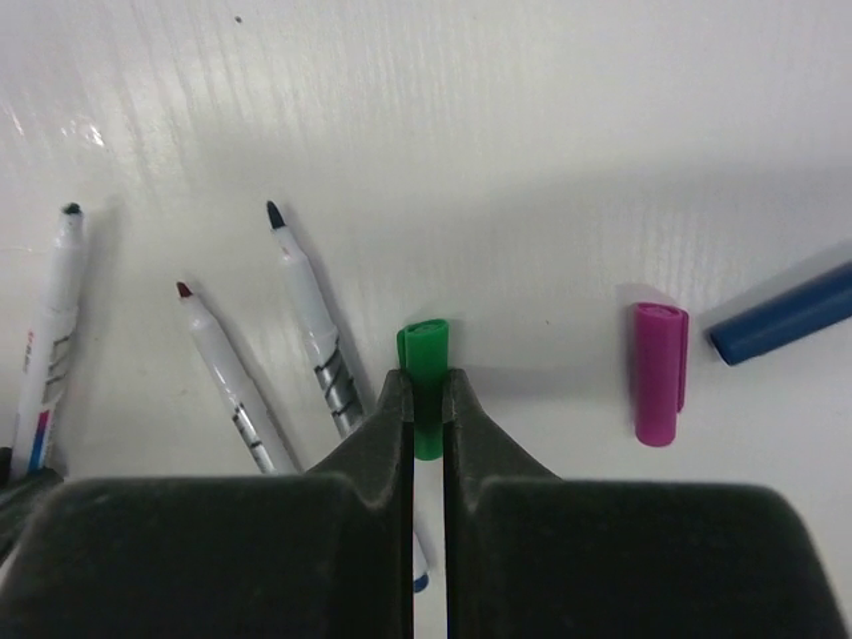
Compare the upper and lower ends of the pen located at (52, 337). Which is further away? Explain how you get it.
Ends: upper (77, 204); lower (25, 478)
Axis, lower to upper (right, down, forward): [0.41, -0.85, -0.34]
Result: lower
